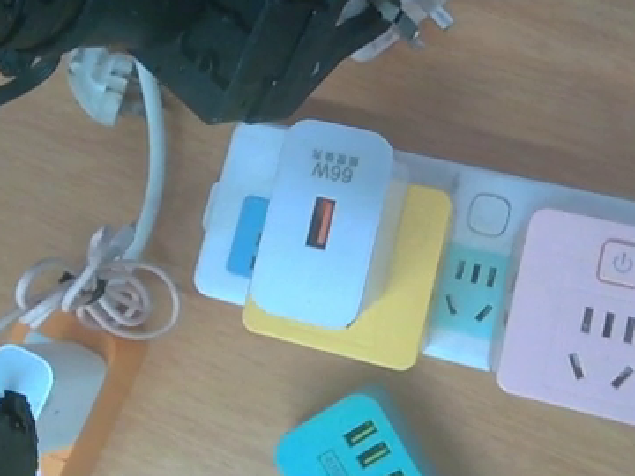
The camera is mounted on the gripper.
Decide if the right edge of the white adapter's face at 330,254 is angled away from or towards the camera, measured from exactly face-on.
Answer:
towards the camera
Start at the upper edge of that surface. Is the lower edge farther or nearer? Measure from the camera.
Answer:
nearer
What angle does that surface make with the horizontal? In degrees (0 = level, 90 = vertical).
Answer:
5 degrees
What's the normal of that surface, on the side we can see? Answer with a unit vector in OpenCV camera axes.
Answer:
(-0.20, -0.19, -0.96)
